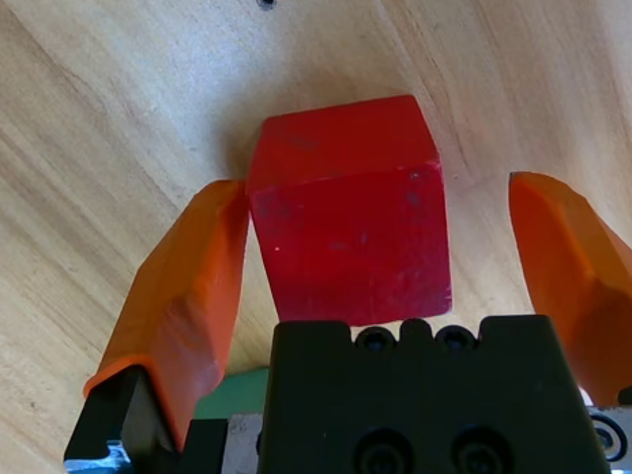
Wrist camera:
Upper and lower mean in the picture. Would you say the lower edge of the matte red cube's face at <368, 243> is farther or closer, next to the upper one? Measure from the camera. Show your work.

Normal (right, down, forward): (-0.01, 0.52, -0.85)
Result: farther

